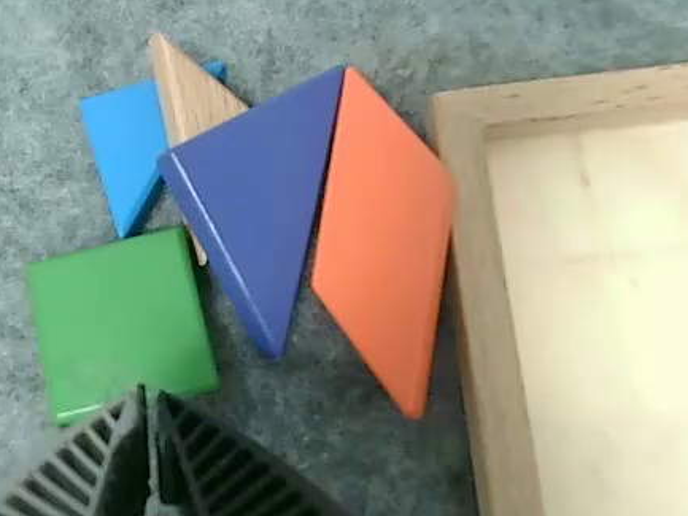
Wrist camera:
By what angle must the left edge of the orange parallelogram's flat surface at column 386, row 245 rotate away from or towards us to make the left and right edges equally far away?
turn it away from us by 8°

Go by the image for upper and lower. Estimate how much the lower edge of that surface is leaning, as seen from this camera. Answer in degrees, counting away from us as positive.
-18

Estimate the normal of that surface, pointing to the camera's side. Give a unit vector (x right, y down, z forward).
x=0.07, y=-0.29, z=-0.95

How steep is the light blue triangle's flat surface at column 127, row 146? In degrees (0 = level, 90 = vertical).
3°

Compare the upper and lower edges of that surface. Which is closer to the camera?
the lower edge

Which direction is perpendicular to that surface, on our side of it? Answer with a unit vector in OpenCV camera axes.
x=0.06, y=-0.26, z=-0.96

